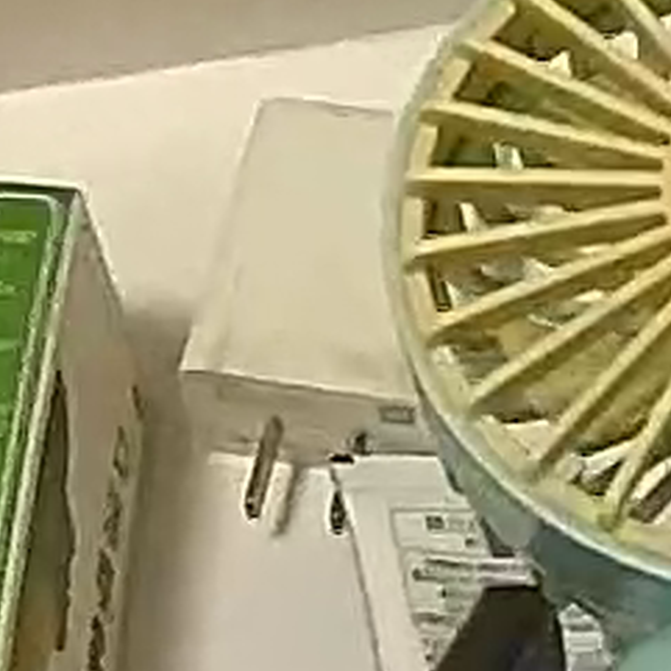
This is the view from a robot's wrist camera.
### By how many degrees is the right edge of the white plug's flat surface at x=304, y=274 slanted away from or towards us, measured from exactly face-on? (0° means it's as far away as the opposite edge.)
towards us by 9 degrees

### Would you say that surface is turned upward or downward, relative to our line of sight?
upward

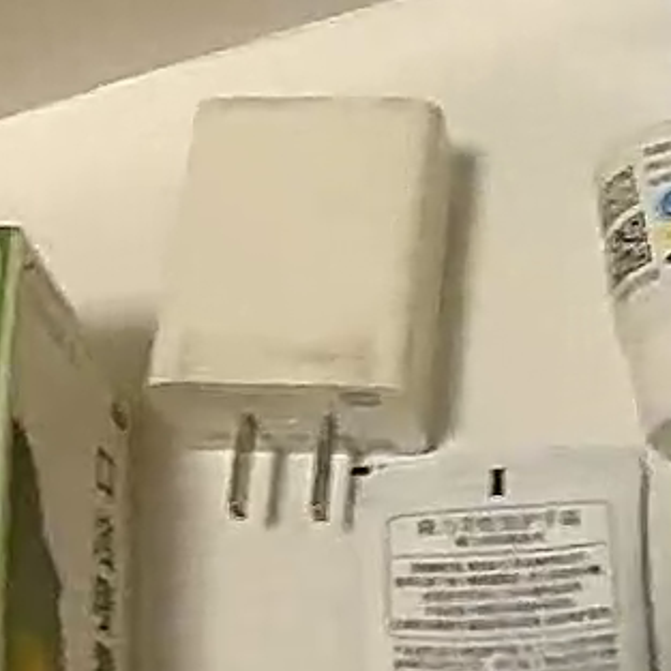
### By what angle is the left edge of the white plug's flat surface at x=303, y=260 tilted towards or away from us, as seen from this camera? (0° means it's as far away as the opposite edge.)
away from us by 11 degrees

